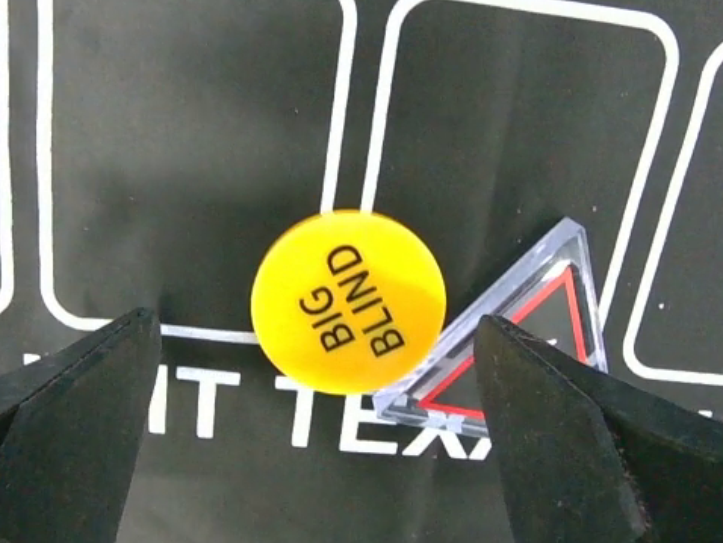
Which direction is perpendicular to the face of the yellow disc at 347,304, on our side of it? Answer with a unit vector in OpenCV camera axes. x=0.08, y=0.33, z=-0.94
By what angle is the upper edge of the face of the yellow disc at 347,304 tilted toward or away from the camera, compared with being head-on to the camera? Toward by 22°
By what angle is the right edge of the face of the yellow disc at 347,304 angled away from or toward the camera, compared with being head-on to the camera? Away by 4°
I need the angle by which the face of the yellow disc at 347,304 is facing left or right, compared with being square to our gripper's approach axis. Right by 2°
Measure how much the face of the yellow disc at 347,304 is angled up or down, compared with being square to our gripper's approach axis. Up by 32°
